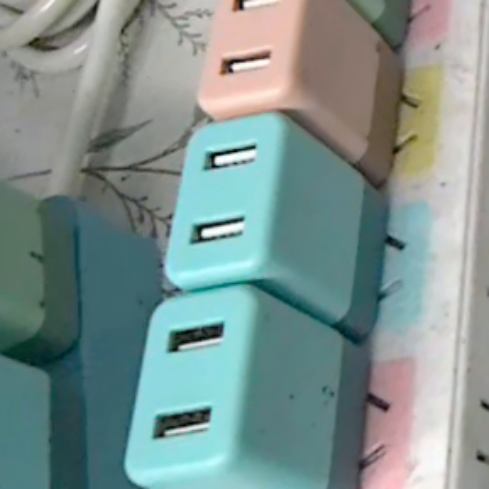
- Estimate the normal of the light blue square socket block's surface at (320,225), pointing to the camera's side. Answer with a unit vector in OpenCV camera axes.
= x=0.80, y=-0.16, z=-0.58
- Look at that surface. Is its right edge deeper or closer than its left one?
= Deeper
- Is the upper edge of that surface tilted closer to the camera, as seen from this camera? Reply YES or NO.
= NO
